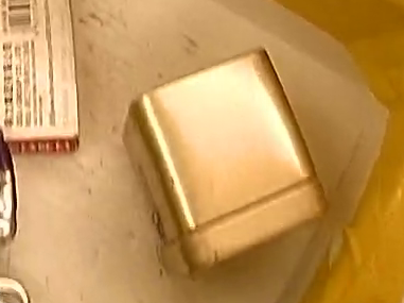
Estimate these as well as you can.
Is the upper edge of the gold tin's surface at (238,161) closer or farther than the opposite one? Farther.
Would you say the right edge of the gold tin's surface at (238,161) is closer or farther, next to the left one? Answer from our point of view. Farther.
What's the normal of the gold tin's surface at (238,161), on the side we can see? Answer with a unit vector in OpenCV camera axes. x=0.18, y=-0.23, z=-0.96
